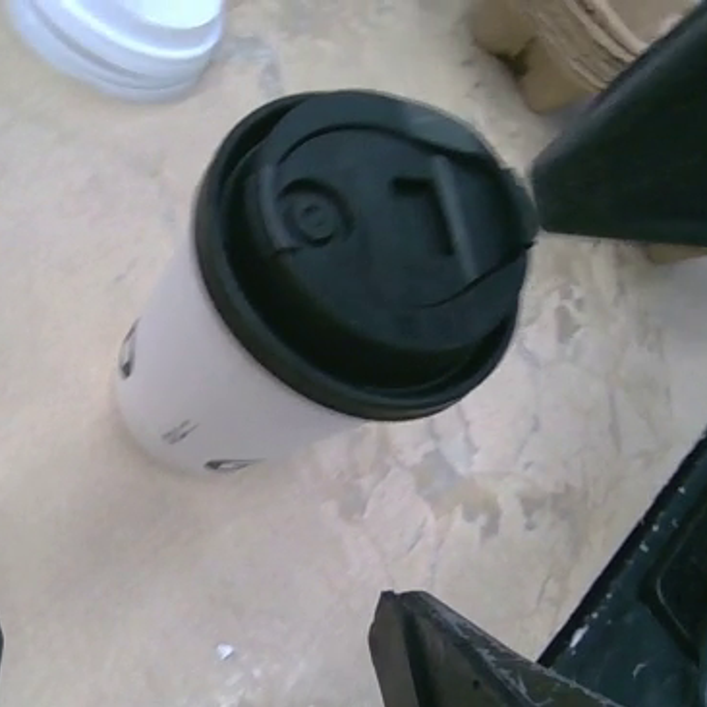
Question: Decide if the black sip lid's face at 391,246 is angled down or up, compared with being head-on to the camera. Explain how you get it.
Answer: Normal (right, down, forward): x=0.44, y=-0.40, z=-0.80
Result: up

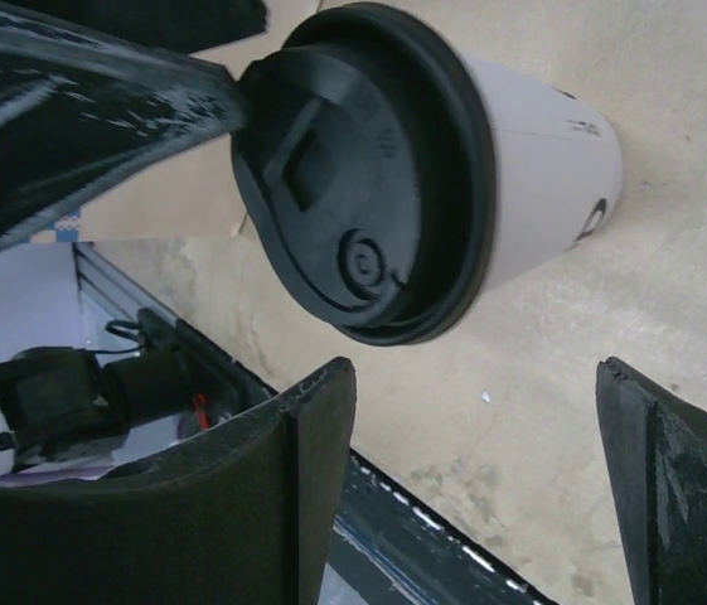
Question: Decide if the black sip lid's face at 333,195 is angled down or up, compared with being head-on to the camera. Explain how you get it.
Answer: Normal (right, down, forward): x=-0.76, y=0.32, z=-0.57
Result: down

